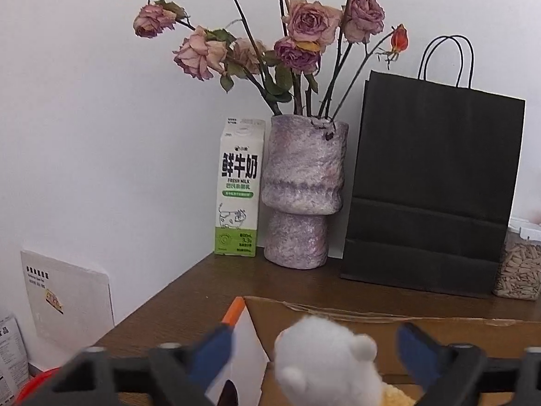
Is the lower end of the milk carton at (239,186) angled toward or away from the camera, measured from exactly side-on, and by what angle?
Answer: Away by 7°.
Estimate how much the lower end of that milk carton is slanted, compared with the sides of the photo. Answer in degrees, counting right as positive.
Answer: -5
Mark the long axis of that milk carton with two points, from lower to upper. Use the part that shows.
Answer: (234,255) and (246,118)
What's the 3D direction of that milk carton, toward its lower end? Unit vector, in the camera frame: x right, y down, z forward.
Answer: (-0.10, 0.98, 0.15)
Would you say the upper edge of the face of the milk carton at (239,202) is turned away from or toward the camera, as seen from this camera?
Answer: Toward.
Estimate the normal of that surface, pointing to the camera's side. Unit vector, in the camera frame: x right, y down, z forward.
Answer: (-0.02, 0.16, -0.99)
